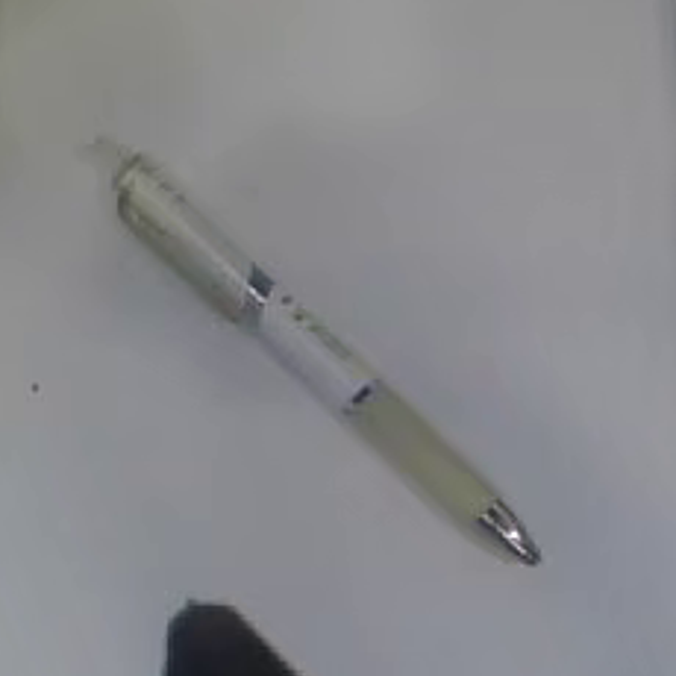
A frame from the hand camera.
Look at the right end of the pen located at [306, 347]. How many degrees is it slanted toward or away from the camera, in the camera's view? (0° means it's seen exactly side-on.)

Toward by 7 degrees

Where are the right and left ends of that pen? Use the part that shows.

[539, 562] and [93, 150]

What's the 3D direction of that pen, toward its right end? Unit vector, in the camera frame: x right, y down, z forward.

x=0.72, y=0.69, z=-0.11

